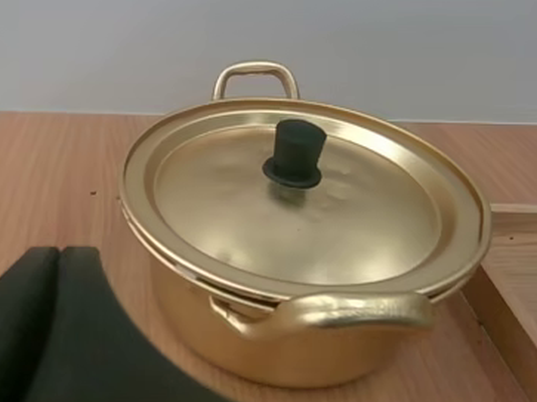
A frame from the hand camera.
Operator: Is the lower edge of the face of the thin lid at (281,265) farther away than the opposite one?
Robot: No.
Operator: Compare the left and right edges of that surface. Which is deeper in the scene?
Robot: Right.
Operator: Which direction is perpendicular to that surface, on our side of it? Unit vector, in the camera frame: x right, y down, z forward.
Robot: (0.08, -0.82, -0.57)
